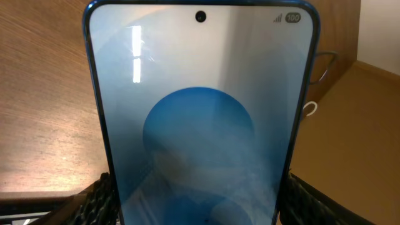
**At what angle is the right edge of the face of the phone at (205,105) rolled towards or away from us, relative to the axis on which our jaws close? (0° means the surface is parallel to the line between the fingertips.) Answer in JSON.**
{"direction": "towards", "degrees": 1}

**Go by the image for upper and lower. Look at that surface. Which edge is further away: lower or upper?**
the lower edge

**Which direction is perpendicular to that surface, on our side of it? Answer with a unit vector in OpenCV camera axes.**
(-0.01, 0.38, -0.93)

